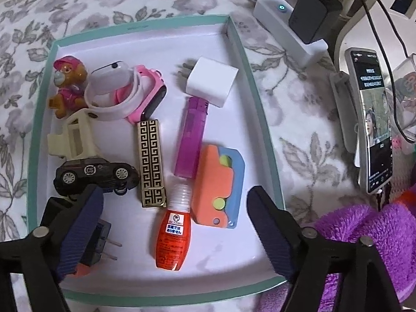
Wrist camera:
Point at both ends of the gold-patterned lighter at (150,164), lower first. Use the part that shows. (154,208) and (146,120)
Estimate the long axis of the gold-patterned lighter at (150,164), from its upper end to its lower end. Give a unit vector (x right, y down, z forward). [0.16, 0.96, -0.24]
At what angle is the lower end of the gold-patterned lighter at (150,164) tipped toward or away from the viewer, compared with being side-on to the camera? Toward by 14 degrees
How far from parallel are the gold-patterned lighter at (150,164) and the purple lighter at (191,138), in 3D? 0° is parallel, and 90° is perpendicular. 18 degrees
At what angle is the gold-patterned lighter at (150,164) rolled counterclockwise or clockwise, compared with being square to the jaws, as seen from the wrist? CCW by 8 degrees
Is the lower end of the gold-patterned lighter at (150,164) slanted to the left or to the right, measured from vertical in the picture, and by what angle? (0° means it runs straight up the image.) Right by 5 degrees
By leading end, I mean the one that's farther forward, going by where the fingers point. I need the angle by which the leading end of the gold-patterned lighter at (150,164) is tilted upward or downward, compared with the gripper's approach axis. Up by 53 degrees
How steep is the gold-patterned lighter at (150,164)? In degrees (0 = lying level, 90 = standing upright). 0 degrees
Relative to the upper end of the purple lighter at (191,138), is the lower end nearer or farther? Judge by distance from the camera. Nearer
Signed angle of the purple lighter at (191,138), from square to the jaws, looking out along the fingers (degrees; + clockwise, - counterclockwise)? 13
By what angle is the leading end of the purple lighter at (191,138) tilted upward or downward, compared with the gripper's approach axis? Up by 55 degrees
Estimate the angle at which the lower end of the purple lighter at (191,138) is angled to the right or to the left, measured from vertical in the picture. Left by 10 degrees
